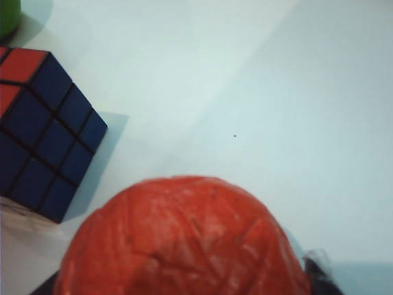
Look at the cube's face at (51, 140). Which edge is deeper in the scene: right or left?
right
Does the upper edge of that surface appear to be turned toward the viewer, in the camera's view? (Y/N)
Y
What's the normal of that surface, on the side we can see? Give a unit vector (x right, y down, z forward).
x=0.95, y=0.16, z=-0.28
